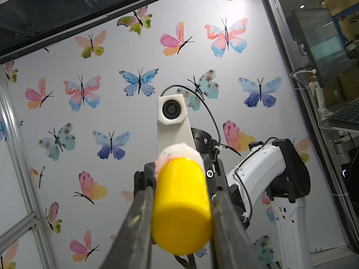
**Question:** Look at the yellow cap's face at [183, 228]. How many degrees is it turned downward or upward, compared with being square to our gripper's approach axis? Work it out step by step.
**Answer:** Normal (right, down, forward): x=0.05, y=0.35, z=-0.94
Fingers: x=-0.01, y=-0.65, z=0.76
Result: up by 20°

